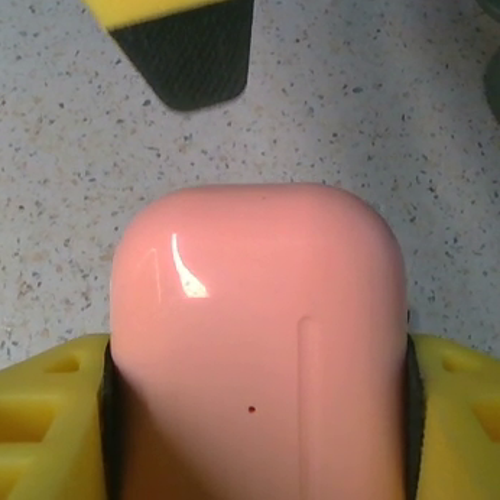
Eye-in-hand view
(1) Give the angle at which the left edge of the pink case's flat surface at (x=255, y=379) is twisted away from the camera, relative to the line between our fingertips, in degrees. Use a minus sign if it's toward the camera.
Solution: 3
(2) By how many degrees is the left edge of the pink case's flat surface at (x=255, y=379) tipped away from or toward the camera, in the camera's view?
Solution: 4° away from the camera.
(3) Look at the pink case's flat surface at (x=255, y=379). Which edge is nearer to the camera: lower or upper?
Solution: The upper edge.
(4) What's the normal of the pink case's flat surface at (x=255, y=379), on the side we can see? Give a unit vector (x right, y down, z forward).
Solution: x=-0.08, y=0.11, z=-0.99
